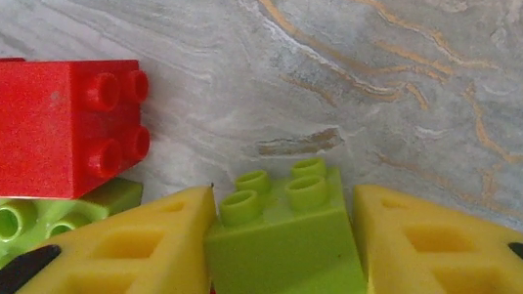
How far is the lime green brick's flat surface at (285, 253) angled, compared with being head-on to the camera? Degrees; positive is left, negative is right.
4

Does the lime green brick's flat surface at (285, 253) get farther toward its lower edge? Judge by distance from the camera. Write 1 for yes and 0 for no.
1

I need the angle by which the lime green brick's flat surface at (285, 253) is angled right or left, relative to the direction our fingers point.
4 degrees left.

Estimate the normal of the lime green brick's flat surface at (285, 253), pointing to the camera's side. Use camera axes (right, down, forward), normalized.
[-0.12, 0.22, -0.97]

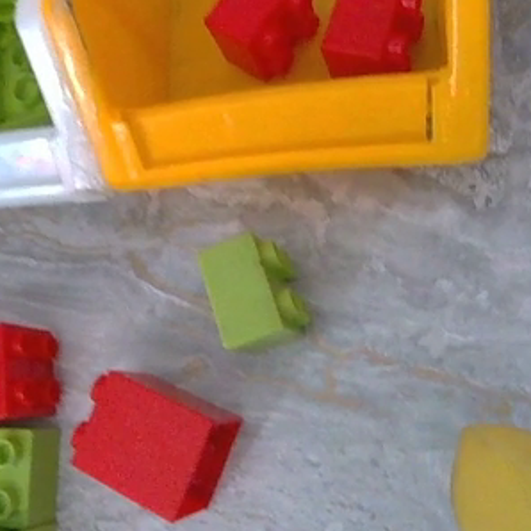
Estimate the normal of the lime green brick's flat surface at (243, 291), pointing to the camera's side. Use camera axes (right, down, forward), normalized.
[-0.26, -0.16, -0.95]

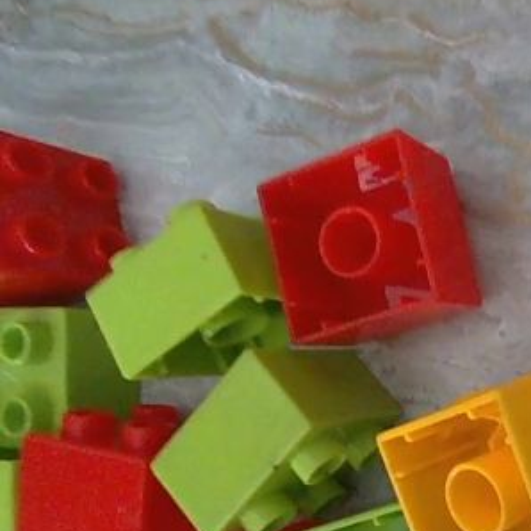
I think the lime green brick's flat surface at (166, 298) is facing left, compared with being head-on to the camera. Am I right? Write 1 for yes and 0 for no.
1

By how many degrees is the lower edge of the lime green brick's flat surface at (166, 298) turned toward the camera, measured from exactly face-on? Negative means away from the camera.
4

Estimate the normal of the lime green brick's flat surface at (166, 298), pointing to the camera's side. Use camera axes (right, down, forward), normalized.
[-0.64, -0.09, -0.77]

